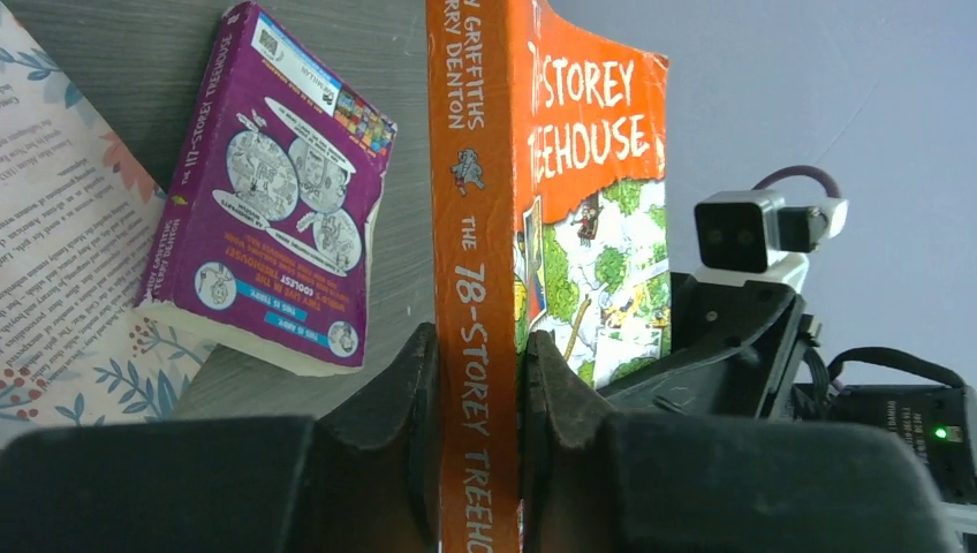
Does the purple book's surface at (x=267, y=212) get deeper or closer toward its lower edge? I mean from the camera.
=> closer
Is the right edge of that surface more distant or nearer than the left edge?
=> more distant
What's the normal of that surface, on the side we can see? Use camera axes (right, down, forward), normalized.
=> (0.90, -0.18, -0.39)
